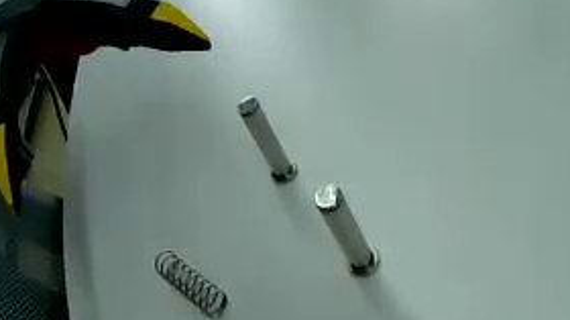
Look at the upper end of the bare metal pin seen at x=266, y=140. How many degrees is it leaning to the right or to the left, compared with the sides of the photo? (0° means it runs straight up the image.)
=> to the left by 28°
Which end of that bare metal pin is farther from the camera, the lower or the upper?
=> the lower end
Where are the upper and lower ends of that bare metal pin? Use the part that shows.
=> x=245, y=98 and x=288, y=180
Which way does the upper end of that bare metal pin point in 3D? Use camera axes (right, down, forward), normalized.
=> [-0.35, -0.64, -0.69]
